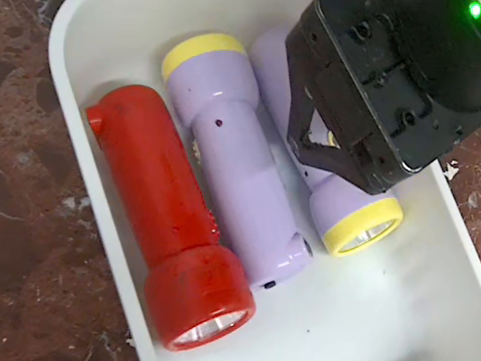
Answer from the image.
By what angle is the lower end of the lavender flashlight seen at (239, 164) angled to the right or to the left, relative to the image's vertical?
20 deg right
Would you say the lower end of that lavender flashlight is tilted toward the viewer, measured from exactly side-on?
yes
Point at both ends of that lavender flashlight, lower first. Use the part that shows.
(282, 282) and (192, 37)
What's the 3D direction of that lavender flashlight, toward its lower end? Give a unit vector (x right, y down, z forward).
(0.34, 0.90, -0.28)
